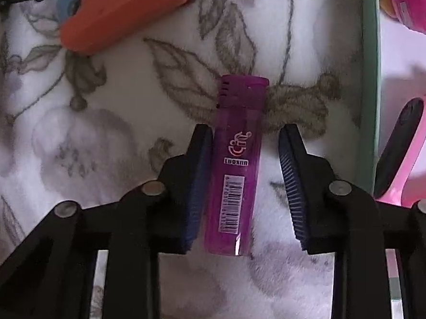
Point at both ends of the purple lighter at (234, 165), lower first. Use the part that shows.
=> (223, 255) and (244, 75)
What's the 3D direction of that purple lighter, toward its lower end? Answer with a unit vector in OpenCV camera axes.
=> x=-0.11, y=0.98, z=0.17
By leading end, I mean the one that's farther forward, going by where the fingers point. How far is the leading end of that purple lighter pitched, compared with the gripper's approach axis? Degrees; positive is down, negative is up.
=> -64
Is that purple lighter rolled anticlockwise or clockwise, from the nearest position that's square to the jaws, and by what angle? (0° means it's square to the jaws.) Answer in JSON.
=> {"direction": "clockwise", "degrees": 7}
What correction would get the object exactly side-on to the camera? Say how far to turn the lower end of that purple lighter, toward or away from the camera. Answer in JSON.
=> {"turn": "toward", "degrees": 12}
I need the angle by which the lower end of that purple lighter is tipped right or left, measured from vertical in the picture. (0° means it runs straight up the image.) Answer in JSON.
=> {"direction": "left", "degrees": 7}
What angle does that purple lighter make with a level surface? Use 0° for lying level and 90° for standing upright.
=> 0 degrees
